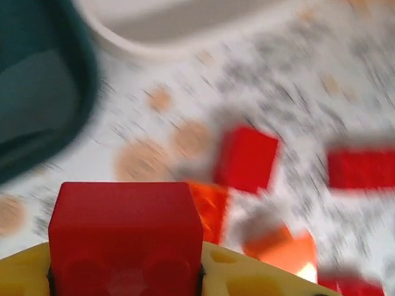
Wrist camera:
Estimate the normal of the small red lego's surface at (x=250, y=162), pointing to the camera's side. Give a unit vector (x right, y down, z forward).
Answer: [0.25, -0.04, -0.97]
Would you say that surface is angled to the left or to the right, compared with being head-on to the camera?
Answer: Right.
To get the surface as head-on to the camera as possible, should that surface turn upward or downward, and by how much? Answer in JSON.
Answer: {"turn": "none", "degrees": 0}
